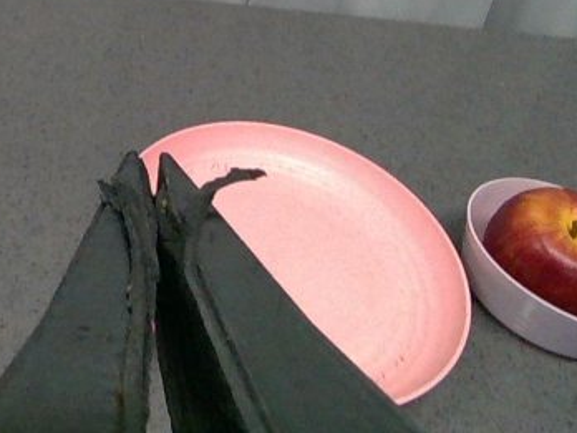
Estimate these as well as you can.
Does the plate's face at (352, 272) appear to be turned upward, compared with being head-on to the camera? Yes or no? Yes.
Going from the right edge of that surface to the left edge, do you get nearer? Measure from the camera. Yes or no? Yes.
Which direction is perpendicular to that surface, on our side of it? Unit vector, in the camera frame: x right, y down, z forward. (0.22, -0.67, -0.71)
